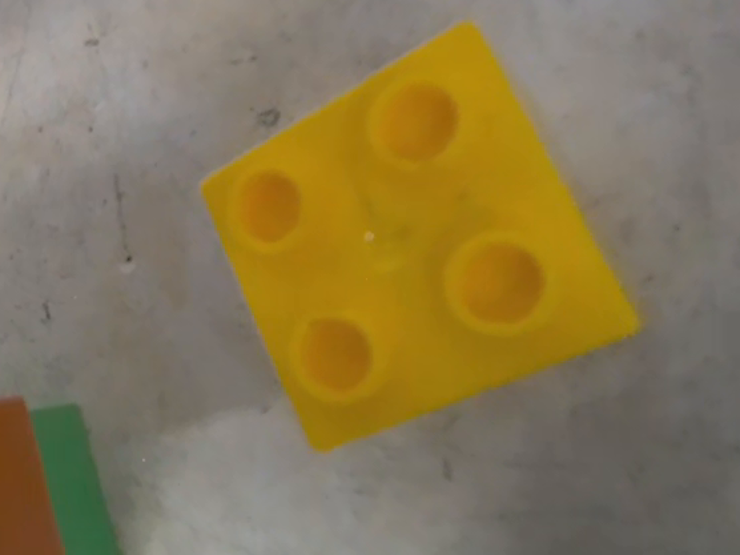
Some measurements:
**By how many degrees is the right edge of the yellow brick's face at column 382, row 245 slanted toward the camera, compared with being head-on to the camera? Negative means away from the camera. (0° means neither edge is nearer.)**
14

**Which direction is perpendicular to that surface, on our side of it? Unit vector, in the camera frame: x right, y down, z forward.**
[-0.24, -0.02, -0.97]

